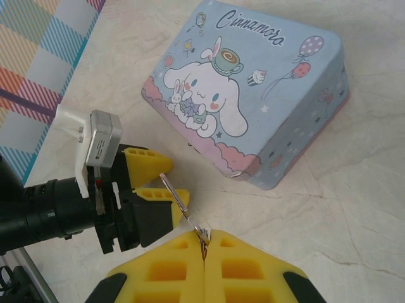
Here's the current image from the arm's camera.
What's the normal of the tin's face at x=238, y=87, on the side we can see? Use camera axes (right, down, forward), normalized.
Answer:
[-0.56, -0.29, -0.78]
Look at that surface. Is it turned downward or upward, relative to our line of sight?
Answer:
Upward.
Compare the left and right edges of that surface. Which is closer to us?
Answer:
The right edge.
